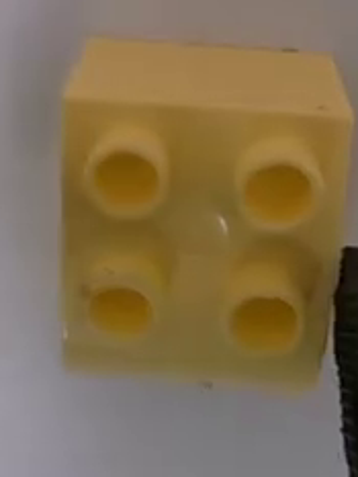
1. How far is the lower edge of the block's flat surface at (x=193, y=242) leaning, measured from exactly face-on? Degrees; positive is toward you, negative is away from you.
-26
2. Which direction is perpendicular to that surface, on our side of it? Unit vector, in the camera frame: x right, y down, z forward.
x=-0.01, y=0.44, z=-0.90
